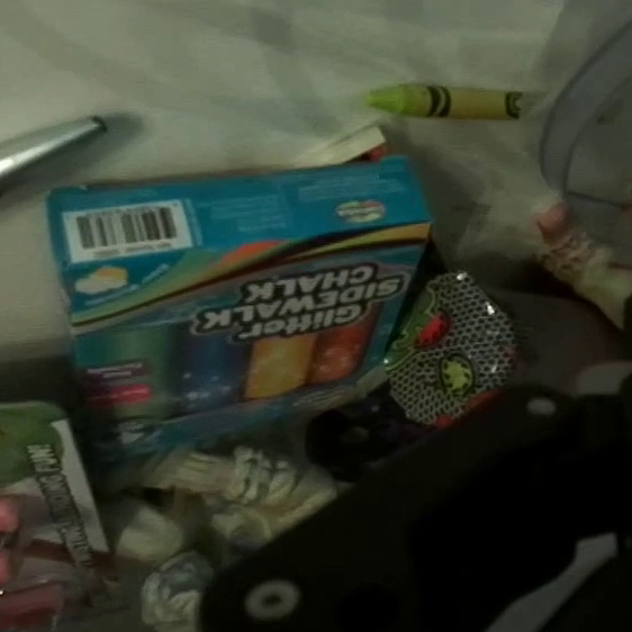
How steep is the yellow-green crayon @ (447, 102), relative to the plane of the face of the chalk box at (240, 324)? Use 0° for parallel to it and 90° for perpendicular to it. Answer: 3°.
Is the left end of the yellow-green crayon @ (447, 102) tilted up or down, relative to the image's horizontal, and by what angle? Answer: 2° up.
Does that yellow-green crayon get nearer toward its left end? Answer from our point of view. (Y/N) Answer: Y
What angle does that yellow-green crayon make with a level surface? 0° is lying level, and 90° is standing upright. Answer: 0°.
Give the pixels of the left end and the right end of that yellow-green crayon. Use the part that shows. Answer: (368, 99) and (524, 105)
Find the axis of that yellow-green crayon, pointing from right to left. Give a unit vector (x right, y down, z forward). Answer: [-0.89, 0.13, -0.43]
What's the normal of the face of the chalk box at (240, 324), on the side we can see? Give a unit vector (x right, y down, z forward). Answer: [0.30, 0.80, -0.52]
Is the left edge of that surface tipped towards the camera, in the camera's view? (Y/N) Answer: Y
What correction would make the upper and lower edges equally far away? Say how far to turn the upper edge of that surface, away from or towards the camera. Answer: Turn it 56° away from the camera.
